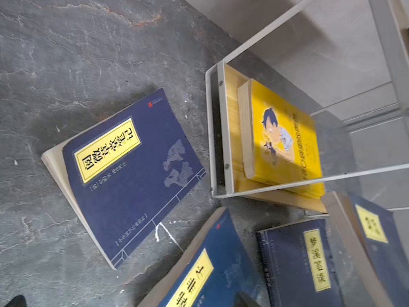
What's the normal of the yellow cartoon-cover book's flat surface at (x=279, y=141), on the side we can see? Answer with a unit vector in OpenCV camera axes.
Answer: (0.74, -0.23, -0.63)
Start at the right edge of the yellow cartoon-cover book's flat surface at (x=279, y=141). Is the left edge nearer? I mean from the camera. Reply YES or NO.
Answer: YES
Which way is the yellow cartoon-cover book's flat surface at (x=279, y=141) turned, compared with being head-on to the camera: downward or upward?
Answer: up
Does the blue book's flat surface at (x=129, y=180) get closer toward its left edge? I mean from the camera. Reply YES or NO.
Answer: YES
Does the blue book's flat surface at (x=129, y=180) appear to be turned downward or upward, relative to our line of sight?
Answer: up
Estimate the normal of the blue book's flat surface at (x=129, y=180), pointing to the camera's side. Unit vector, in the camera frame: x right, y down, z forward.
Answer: (0.80, -0.20, -0.57)
